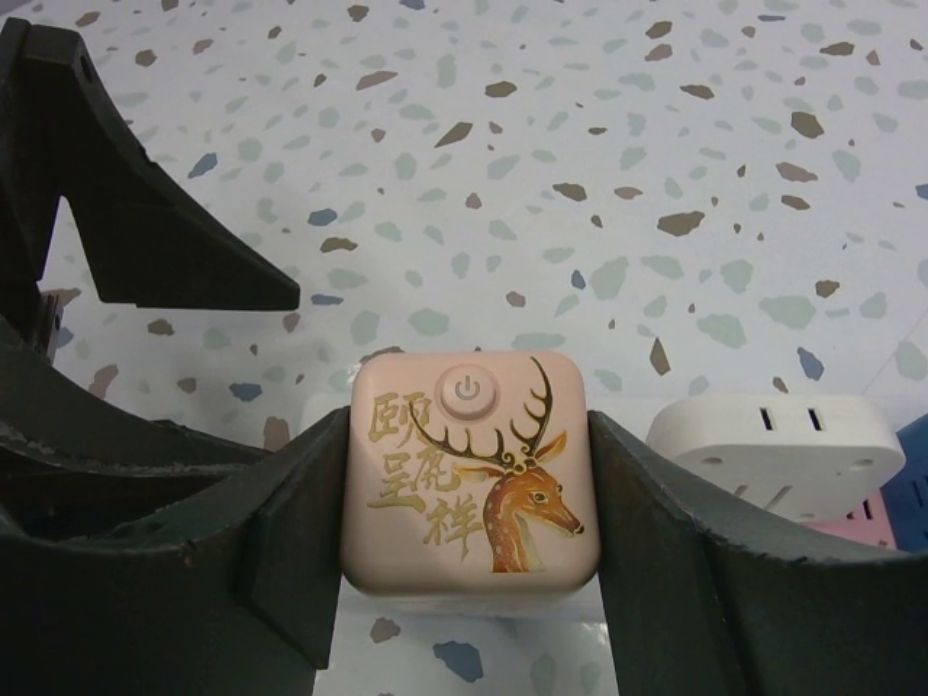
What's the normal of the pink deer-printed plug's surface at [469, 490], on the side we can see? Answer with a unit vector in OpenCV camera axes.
(-0.03, -0.47, -0.88)
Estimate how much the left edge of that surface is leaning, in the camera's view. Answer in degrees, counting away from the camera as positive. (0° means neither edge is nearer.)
1
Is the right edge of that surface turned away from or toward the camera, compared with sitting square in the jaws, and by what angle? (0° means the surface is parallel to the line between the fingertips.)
1° toward the camera
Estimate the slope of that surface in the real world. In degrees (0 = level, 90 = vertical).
4°
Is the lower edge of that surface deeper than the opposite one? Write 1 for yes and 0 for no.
0
